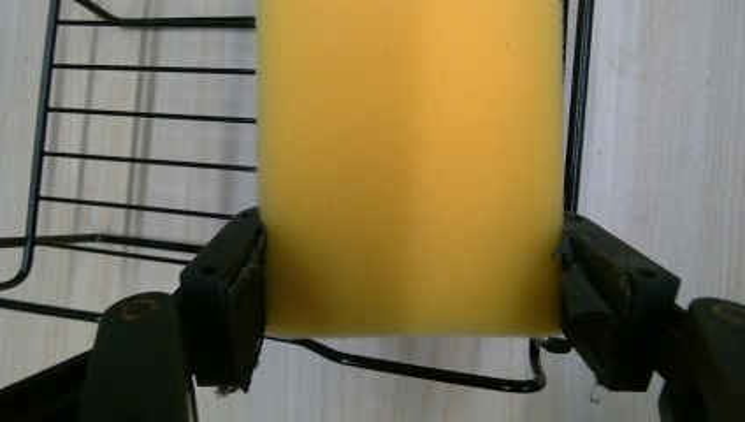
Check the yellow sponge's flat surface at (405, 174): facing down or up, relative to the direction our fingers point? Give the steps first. Normal (right, down, forward): (-0.05, 0.06, -1.00)
Fingers: (0.00, -0.30, 0.95)
Result: up
